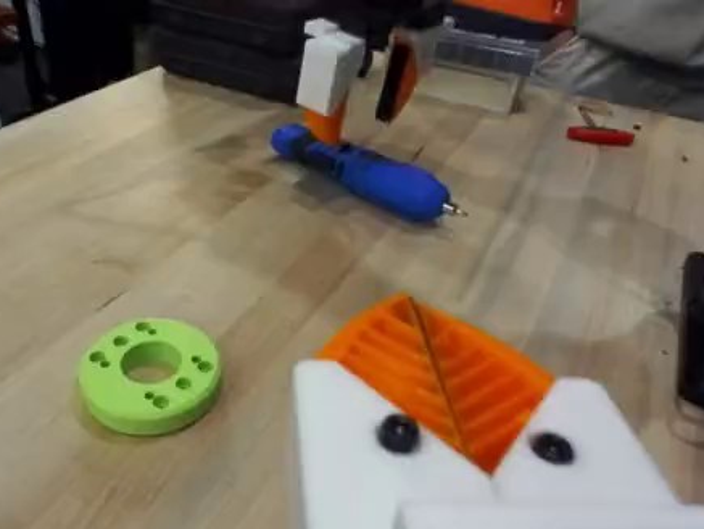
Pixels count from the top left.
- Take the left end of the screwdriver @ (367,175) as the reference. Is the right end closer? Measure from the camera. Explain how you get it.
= Ends: right (464,217); left (273,133)
Axis, left to right (right, down, forward): x=0.79, y=0.43, z=-0.44
Result: Yes
